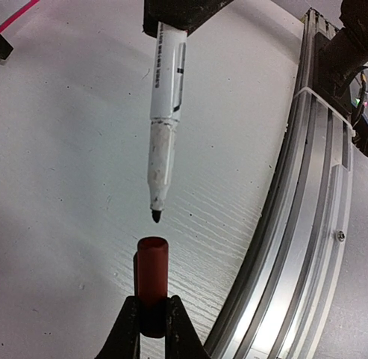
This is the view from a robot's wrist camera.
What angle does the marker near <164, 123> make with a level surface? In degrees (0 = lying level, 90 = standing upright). 29°
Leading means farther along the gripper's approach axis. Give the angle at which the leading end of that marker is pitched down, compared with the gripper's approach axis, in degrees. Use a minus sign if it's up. -71
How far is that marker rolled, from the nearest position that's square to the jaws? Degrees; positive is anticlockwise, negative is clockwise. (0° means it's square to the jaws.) -5
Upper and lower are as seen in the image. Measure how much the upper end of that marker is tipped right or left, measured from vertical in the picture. right by 5°
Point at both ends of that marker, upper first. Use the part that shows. <172, 23> and <155, 222>
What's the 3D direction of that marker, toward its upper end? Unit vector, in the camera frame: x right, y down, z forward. x=0.10, y=-0.99, z=-0.13
